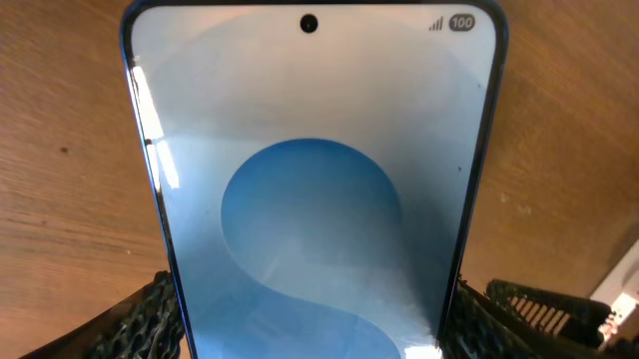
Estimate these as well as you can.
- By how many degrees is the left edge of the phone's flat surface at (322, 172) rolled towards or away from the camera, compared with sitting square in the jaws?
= away from the camera by 2°
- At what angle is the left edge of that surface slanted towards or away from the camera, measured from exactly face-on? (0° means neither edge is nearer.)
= away from the camera by 1°
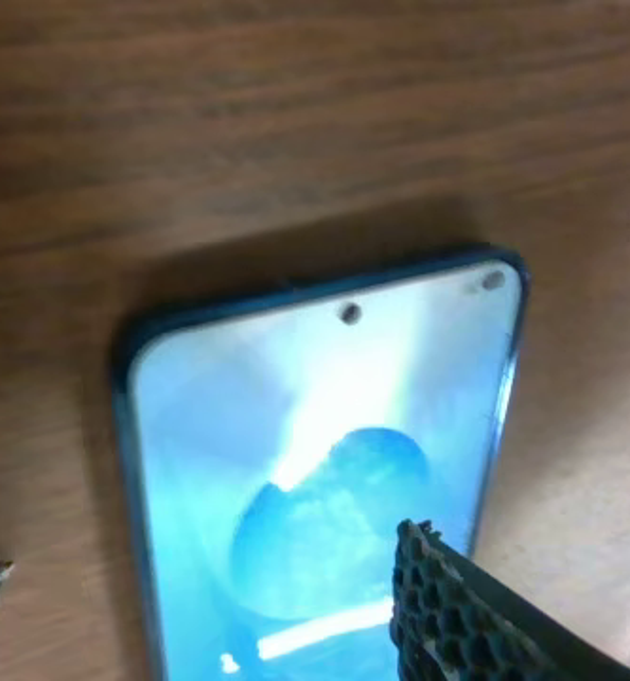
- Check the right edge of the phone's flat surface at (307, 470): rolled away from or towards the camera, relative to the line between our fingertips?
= away from the camera
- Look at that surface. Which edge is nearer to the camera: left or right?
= the left edge
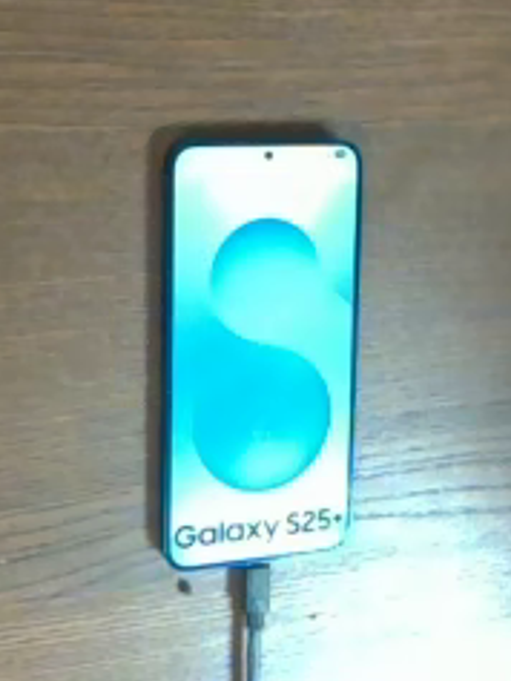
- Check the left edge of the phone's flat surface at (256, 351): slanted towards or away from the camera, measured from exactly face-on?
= towards the camera
